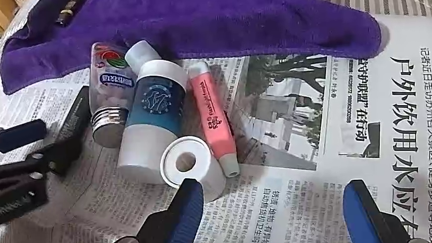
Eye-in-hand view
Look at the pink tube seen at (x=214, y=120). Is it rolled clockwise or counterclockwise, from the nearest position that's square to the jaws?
counterclockwise
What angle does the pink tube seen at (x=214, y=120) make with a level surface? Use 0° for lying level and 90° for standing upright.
3°
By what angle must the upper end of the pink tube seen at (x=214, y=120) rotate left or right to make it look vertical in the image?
turn it right by 19°
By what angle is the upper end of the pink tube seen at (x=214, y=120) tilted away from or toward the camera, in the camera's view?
away by 31°
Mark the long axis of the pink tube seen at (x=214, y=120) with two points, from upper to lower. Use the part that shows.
(x=195, y=63) and (x=235, y=176)
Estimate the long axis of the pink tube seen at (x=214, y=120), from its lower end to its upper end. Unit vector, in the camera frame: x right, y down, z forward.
[-0.29, -0.82, 0.49]
